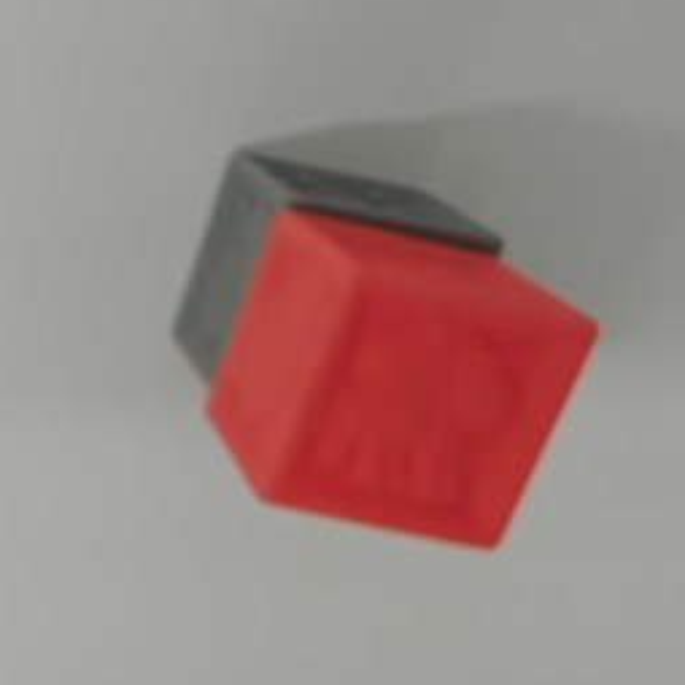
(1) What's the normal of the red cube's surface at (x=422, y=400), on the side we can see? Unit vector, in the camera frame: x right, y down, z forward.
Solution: [0.31, 0.31, -0.90]
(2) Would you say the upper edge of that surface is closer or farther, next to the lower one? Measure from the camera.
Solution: Closer
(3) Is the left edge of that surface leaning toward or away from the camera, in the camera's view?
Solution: Toward the camera
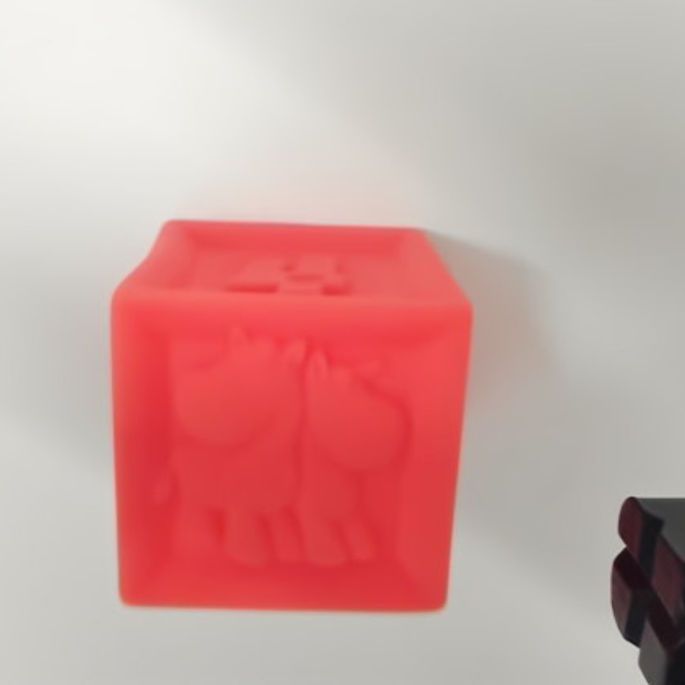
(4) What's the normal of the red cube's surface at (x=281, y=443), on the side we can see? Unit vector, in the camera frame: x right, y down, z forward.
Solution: [0.08, 0.30, -0.95]
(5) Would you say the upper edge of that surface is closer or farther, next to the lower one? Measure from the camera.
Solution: Closer
